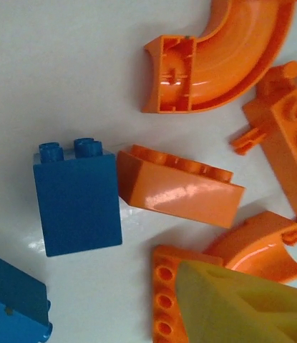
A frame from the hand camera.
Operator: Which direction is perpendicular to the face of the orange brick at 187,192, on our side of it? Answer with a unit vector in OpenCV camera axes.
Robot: (0.36, 0.22, -0.91)
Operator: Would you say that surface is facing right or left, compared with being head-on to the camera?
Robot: right
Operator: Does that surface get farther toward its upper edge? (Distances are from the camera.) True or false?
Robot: false
